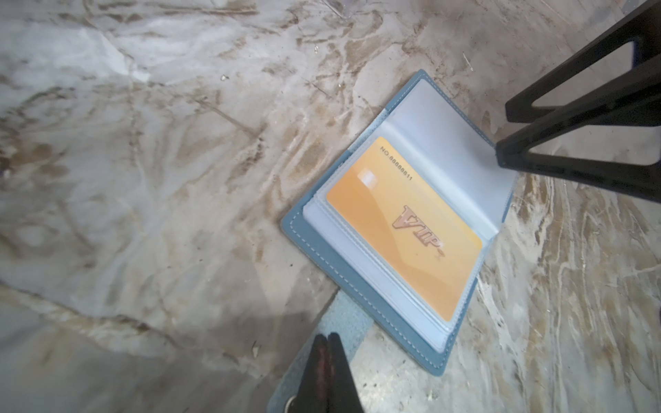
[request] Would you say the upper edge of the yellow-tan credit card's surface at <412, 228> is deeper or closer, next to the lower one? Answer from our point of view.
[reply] deeper
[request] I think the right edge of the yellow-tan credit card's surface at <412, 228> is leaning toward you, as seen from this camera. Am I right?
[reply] nope
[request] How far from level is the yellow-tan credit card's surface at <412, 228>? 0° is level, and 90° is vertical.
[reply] 0°
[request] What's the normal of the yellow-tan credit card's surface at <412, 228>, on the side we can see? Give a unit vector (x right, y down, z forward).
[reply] [0.32, -0.32, -0.89]
